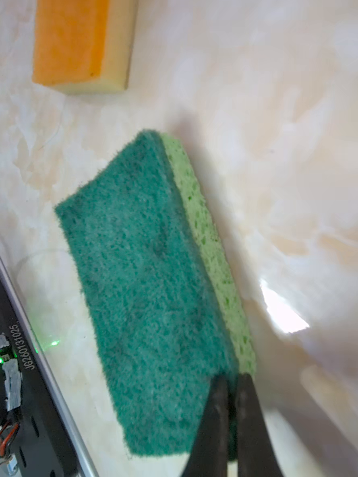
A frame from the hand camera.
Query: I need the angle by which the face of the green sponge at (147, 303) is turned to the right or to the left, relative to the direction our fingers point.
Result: 31° left
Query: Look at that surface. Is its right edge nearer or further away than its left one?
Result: nearer
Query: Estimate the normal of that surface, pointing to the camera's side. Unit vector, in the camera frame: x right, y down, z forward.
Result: [-0.63, 0.06, -0.77]
